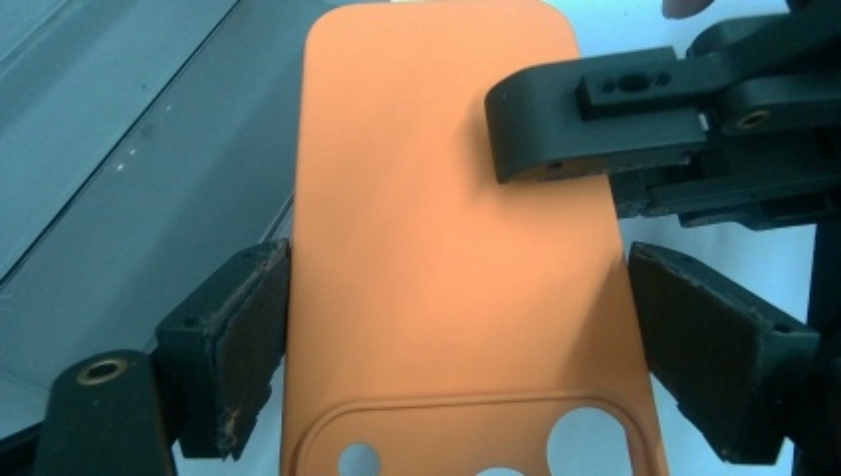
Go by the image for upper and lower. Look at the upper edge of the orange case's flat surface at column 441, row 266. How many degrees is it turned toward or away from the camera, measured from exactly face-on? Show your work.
Normal (right, down, forward): (-0.02, -0.31, -0.95)
Result: Away by 14 degrees
